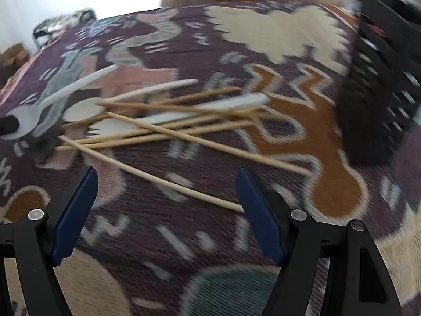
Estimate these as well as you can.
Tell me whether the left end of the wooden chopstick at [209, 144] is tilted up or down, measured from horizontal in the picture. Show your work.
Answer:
Ends: left [106, 112]; right [312, 172]
Result: up
